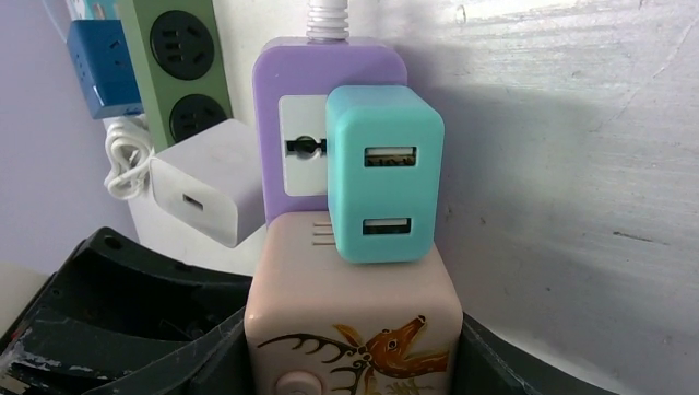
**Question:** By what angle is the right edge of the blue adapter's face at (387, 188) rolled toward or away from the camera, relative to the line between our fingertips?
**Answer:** away by 5 degrees

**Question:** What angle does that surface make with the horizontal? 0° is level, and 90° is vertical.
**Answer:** 55 degrees

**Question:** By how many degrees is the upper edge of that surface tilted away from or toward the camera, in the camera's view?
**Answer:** toward by 15 degrees

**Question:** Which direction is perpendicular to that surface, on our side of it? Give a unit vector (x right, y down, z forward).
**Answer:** [0.06, 0.28, -0.96]

